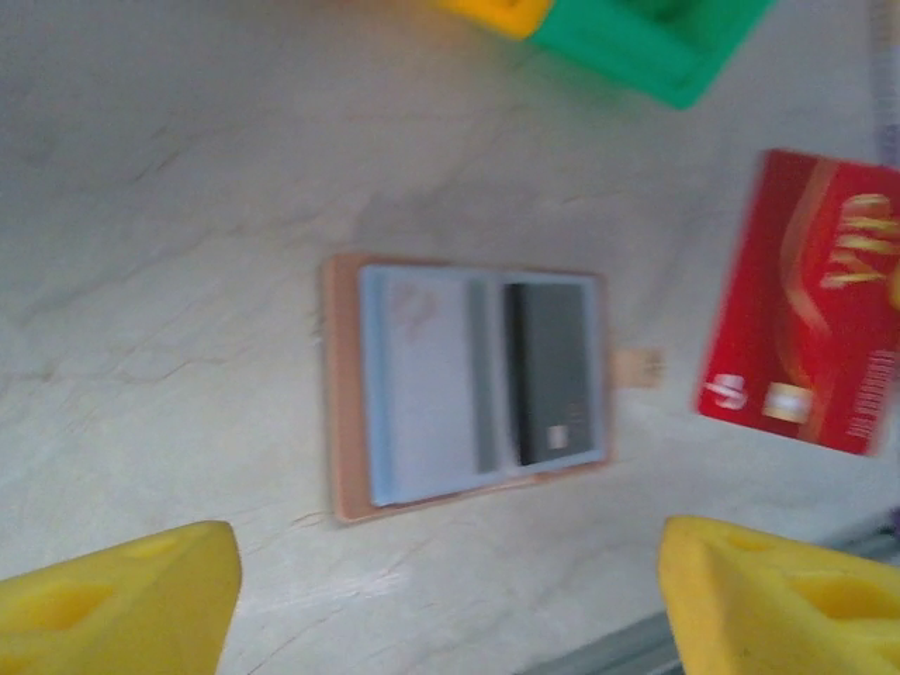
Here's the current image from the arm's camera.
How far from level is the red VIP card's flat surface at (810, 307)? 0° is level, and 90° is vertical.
47°.

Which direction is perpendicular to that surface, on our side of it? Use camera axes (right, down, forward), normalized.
(-0.22, 0.03, -0.97)

